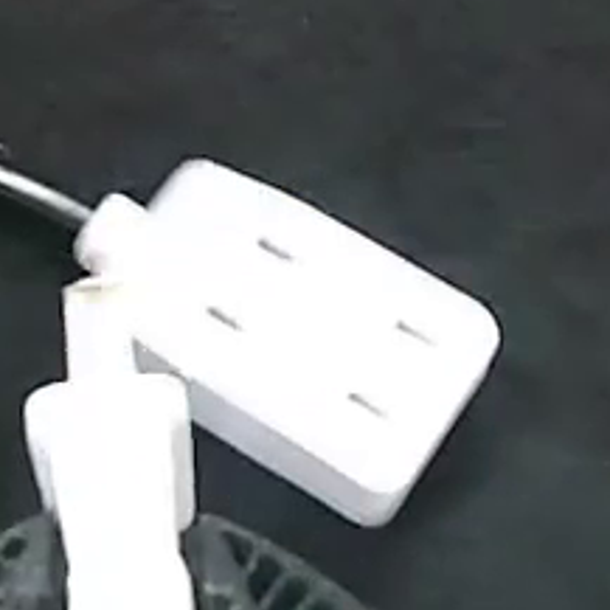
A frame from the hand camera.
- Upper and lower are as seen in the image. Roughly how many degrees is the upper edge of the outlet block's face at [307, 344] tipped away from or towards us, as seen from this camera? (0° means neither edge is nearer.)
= 15 deg away
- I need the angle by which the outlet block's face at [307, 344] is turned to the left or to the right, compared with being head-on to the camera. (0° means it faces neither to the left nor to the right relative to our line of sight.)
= 1 deg right
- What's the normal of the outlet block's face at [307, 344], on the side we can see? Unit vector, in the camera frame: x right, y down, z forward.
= [0.02, -0.30, -0.96]
